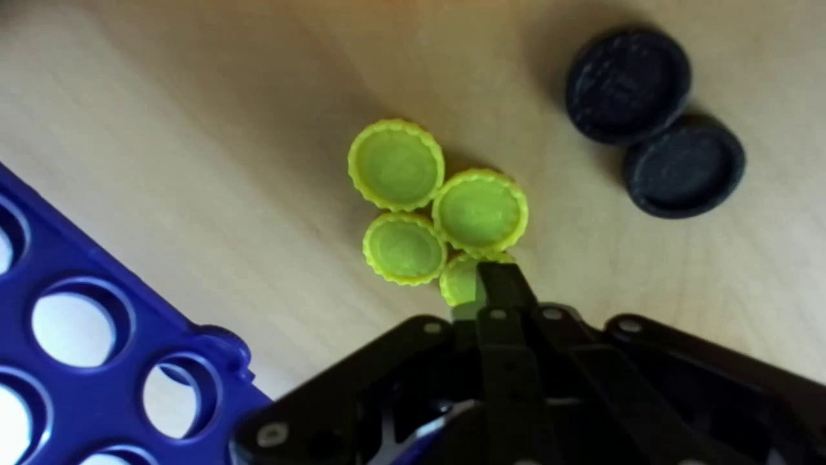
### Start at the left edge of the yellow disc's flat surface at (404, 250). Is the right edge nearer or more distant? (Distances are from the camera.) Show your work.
Normal (right, down, forward): x=-0.19, y=0.53, z=-0.83
Result: Nearer.

